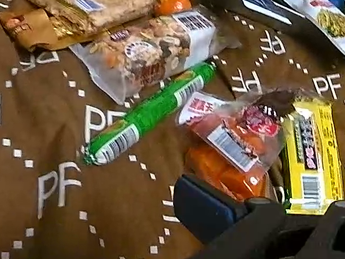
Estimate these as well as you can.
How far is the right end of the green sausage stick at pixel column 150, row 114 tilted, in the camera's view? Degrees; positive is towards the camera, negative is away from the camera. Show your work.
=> Ends: right column 212, row 63; left column 85, row 163
Axis, left to right (right, down, forward): [0.58, -0.50, 0.65]
Result: -41
